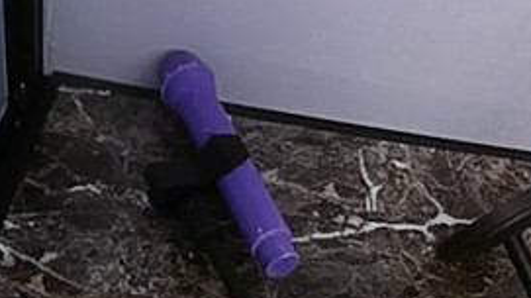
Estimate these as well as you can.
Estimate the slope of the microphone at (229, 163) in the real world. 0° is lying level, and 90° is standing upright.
3 deg
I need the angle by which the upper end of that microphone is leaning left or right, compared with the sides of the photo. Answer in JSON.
{"direction": "left", "degrees": 28}
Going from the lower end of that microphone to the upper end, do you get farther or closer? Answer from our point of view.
farther
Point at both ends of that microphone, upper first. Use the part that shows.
(170, 52) and (287, 274)
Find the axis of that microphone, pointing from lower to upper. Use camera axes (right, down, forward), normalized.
x=-0.41, y=-0.68, z=0.61
